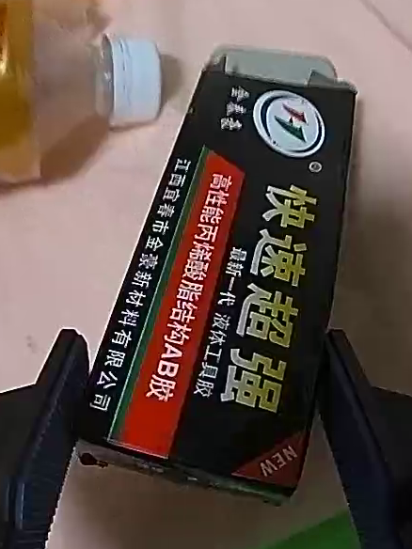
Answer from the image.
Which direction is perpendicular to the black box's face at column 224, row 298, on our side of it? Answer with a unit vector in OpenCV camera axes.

(0.09, -0.44, -0.89)

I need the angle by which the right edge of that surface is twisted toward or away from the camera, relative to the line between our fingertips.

4 deg away

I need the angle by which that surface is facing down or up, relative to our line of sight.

24 deg up

